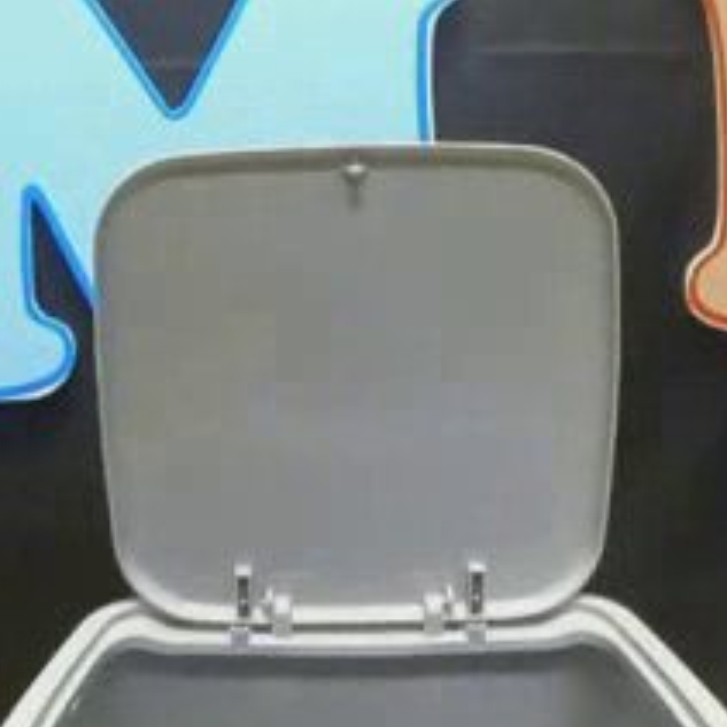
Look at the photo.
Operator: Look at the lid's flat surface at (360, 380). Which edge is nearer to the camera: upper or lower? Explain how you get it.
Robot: Normal (right, down, forward): [0.05, 0.21, -0.98]
Result: the upper edge
